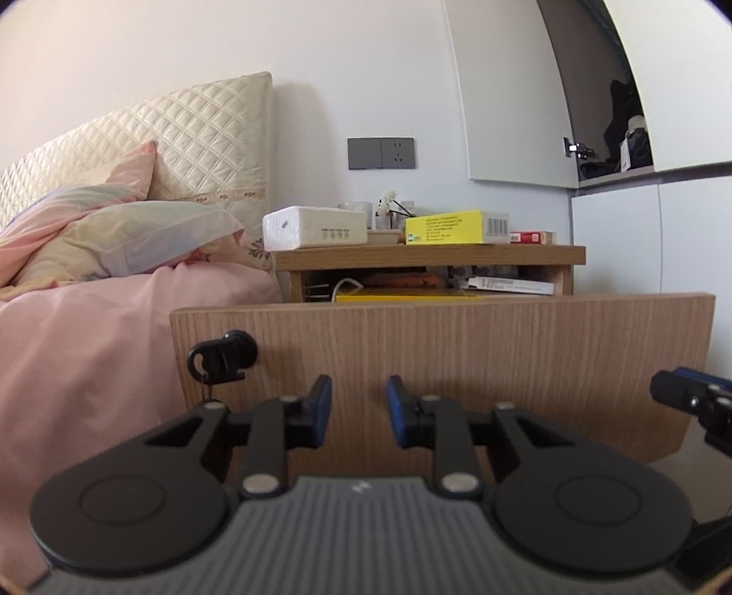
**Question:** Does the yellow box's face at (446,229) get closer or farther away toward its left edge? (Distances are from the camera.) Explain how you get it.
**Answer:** Normal (right, down, forward): x=-0.89, y=0.08, z=-0.45
Result: Farther away.

